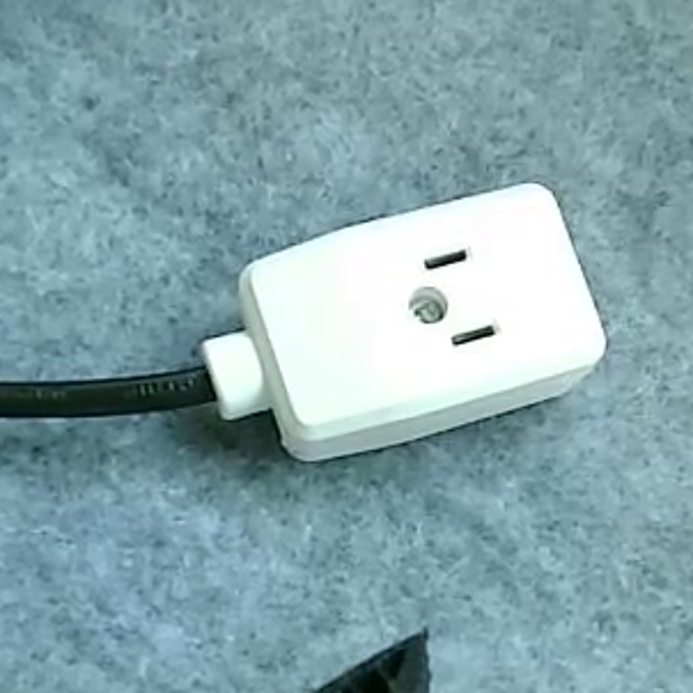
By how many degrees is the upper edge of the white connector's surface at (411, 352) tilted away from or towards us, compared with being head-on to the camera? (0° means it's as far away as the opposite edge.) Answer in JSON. {"direction": "away", "degrees": 20}
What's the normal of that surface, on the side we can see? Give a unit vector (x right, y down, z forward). [0.04, -0.34, -0.94]
